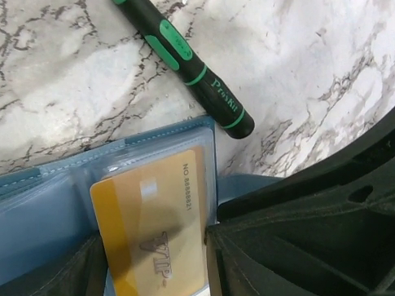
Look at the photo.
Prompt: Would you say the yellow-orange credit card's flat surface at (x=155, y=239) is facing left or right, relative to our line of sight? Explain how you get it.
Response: Normal (right, down, forward): x=0.65, y=0.18, z=-0.74
Result: right

